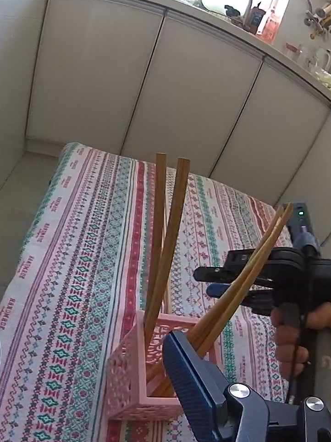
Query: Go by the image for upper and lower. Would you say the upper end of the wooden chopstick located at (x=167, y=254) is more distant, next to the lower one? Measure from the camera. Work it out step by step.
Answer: Ends: upper (x=185, y=158); lower (x=143, y=350)
Axis, lower to upper (right, down, forward): x=0.19, y=-0.96, z=-0.21
Result: no
